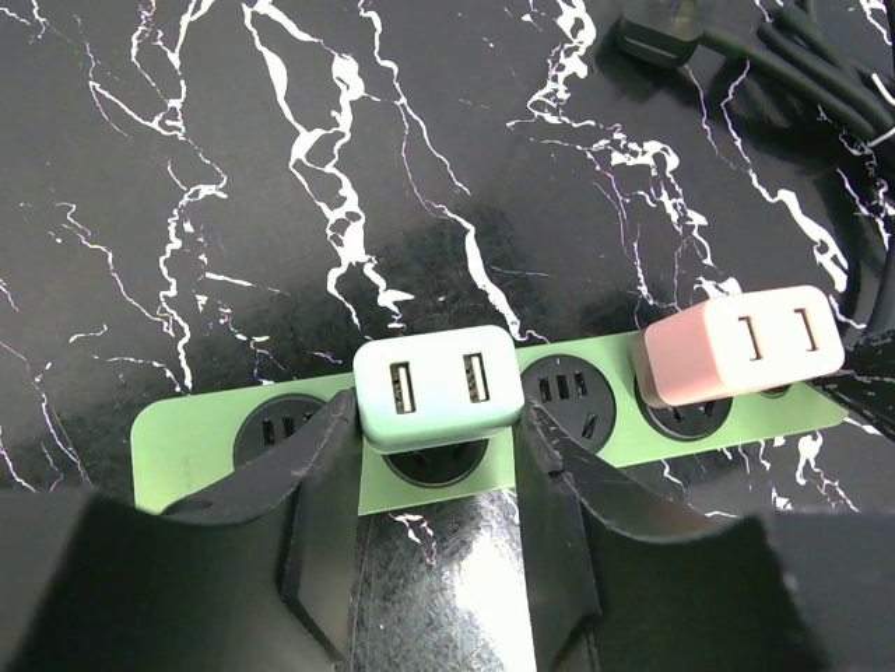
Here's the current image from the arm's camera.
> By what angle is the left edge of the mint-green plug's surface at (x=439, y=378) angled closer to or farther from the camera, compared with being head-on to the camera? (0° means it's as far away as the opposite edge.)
3° closer to the camera.
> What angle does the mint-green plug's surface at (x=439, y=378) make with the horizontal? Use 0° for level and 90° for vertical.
13°.
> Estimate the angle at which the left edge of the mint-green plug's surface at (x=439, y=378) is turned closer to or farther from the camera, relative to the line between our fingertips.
3° closer to the camera.
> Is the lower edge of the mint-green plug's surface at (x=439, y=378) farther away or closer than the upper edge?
Closer.
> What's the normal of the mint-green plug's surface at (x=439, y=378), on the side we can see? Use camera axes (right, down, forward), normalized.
(0.06, -0.37, -0.93)
